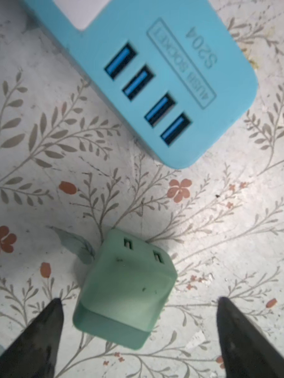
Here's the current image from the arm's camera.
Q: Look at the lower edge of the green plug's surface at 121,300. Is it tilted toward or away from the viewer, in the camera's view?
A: away from the viewer
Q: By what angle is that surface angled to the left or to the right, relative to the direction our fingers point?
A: 5° to the right
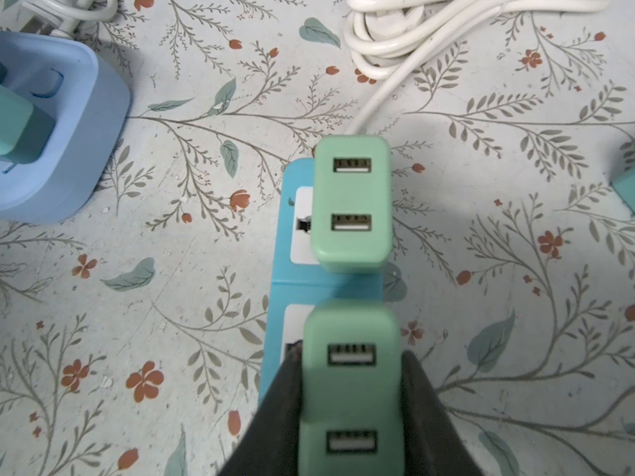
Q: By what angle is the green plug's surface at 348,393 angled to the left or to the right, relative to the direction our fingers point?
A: 3° to the right
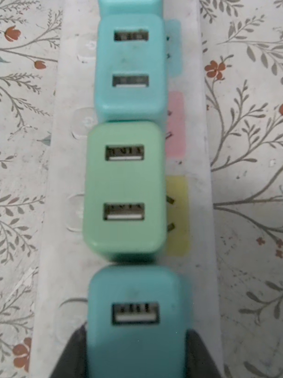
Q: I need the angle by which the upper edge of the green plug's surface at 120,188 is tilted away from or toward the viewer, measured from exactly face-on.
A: 15° away from the viewer
